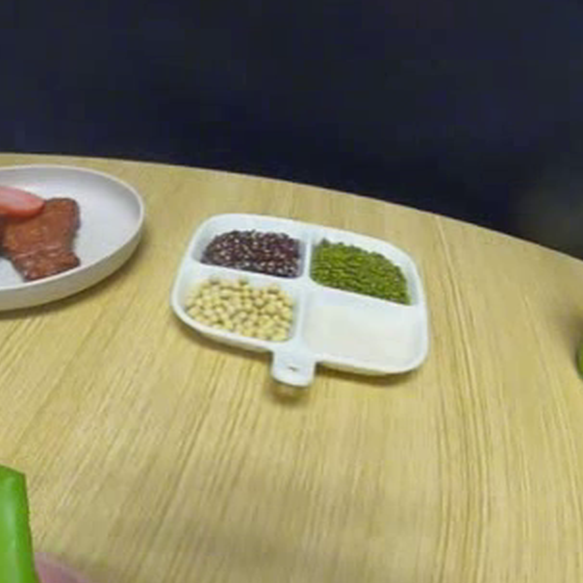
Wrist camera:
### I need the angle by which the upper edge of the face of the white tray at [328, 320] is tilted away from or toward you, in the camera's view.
Away from me by 51°

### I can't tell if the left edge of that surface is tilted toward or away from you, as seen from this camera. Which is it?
Toward me

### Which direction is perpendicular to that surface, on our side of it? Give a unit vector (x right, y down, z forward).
[0.12, -0.80, -0.58]

